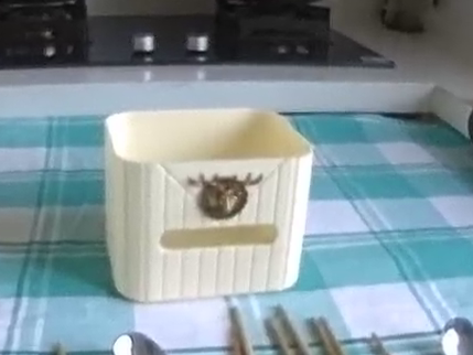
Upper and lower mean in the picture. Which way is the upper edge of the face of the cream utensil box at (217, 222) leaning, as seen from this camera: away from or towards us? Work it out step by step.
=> Normal (right, down, forward): (0.26, 0.41, -0.88)
Result: towards
